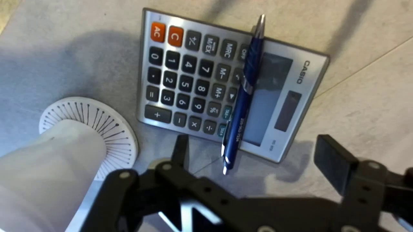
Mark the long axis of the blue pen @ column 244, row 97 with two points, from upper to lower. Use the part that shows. column 265, row 14 and column 224, row 174
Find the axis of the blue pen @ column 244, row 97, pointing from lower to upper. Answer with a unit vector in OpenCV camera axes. (0.16, -0.87, -0.47)
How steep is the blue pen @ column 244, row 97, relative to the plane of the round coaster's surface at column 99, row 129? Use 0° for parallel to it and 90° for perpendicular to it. 1°.
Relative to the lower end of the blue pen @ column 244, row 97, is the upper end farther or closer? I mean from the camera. Closer.
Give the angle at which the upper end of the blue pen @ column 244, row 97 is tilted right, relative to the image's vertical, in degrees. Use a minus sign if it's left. 14
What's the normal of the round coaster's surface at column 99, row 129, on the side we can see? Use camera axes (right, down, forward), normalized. (-0.10, 0.47, -0.88)
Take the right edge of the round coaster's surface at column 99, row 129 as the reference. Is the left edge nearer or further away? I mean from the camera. Further away.
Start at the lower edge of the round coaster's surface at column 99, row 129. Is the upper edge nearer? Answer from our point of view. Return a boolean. True
